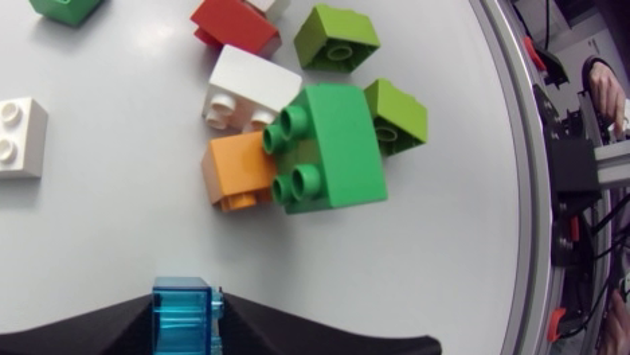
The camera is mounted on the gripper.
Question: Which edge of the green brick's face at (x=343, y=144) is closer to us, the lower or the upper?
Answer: the lower edge

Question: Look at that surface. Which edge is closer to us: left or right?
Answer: the left edge

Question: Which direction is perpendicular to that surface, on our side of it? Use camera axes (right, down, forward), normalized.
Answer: [0.43, -0.17, -0.89]

